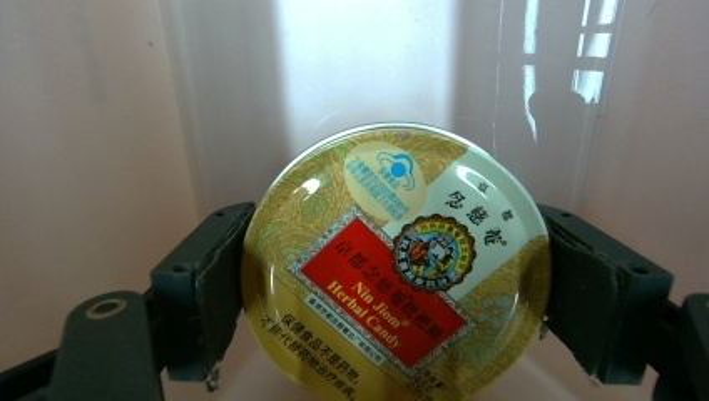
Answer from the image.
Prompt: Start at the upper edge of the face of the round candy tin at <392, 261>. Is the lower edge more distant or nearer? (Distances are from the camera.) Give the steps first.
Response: Normal (right, down, forward): x=0.00, y=0.17, z=-0.99
Result: more distant

